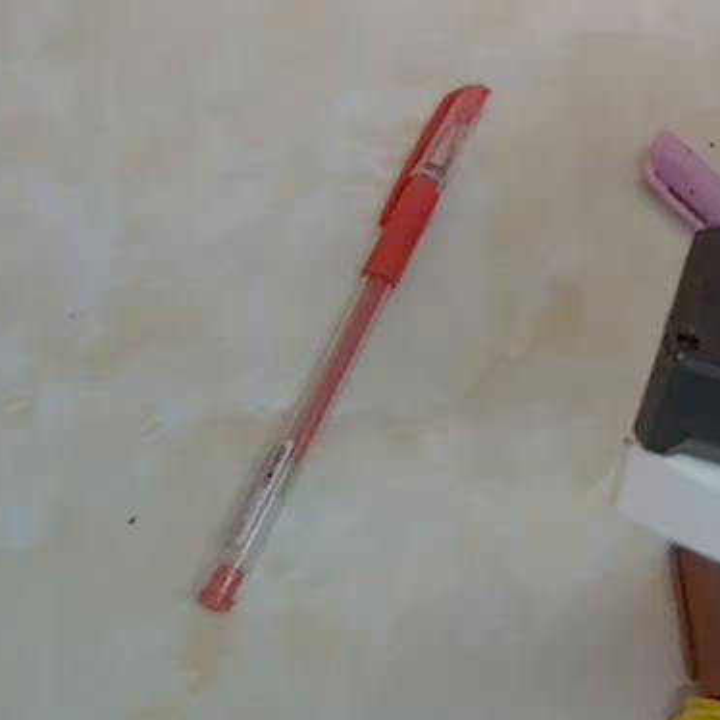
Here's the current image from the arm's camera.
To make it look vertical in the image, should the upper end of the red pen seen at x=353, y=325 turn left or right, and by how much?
Turn it 26 degrees left.
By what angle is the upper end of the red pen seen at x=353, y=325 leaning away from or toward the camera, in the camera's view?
22 degrees away.
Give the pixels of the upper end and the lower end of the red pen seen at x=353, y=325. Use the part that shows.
x=472, y=82 and x=213, y=611
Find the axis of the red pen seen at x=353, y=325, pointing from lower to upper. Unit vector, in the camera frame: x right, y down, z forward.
[0.37, -0.86, 0.35]
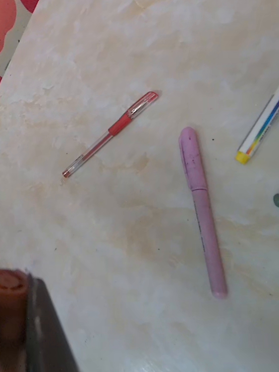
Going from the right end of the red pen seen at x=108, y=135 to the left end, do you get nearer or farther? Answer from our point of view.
Farther.
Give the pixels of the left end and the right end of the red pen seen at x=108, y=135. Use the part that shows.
x=64, y=177 and x=155, y=91
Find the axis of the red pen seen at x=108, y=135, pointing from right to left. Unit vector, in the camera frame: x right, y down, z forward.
[-0.73, 0.59, 0.35]
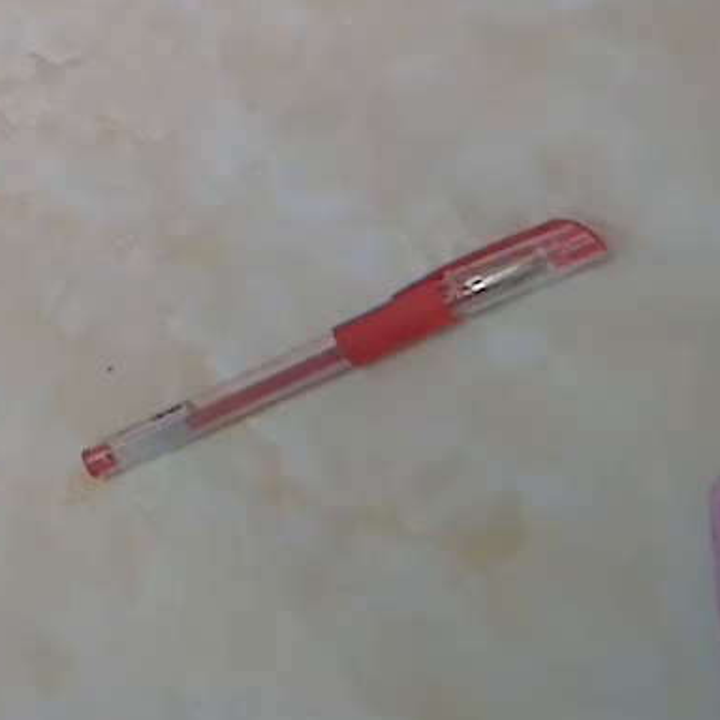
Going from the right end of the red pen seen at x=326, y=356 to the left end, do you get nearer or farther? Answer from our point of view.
Farther.
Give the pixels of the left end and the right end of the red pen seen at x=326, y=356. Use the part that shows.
x=86, y=470 and x=595, y=228
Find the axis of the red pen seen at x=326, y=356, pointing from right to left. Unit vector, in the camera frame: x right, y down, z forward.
[-0.84, 0.46, 0.28]
